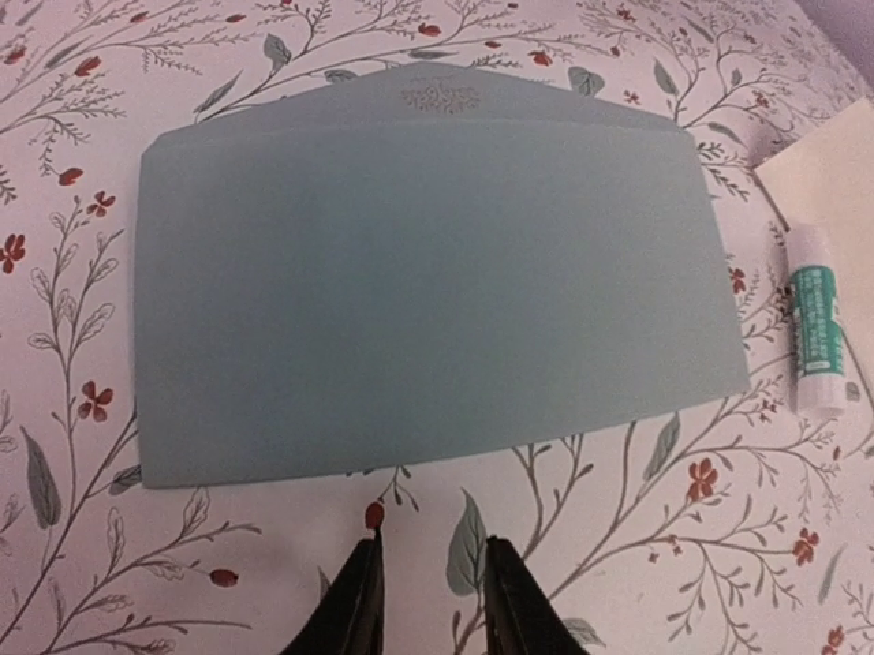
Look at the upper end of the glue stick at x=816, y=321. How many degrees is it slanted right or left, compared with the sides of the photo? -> Left by 4 degrees
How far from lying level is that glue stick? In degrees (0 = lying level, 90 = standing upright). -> 1 degree
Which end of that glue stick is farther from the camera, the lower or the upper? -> The upper end
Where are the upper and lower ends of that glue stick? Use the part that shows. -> x=805, y=224 and x=819, y=418
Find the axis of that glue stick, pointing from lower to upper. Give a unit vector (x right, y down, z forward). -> [0.24, -0.92, 0.32]
